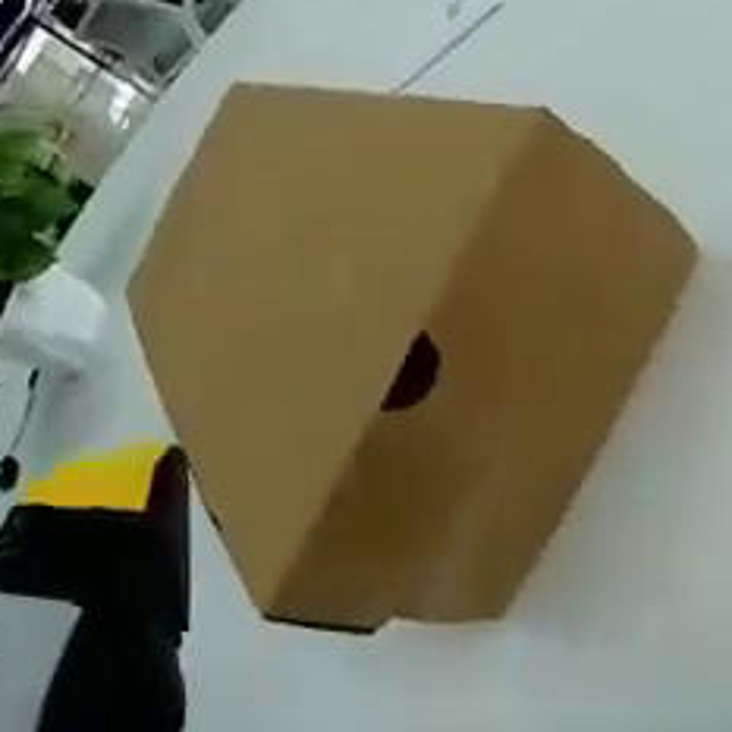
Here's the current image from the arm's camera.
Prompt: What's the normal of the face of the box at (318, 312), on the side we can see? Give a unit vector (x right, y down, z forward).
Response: [-0.75, -0.33, -0.57]

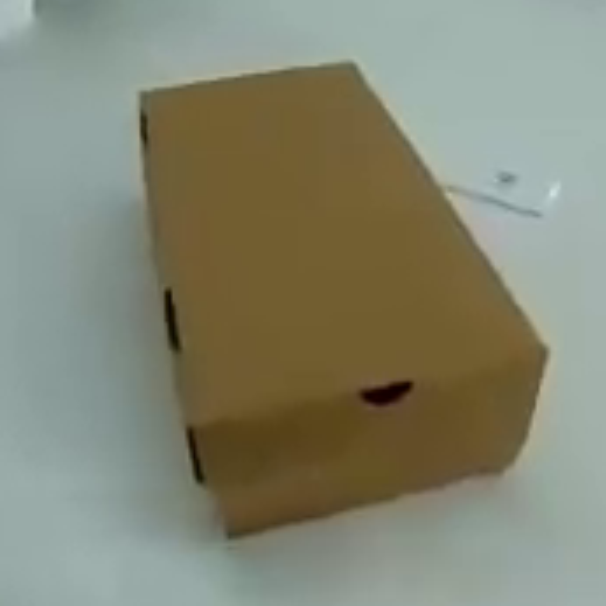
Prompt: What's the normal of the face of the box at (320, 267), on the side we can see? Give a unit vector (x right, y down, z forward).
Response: [-0.02, -0.74, -0.68]

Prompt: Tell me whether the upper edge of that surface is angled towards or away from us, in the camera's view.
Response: away

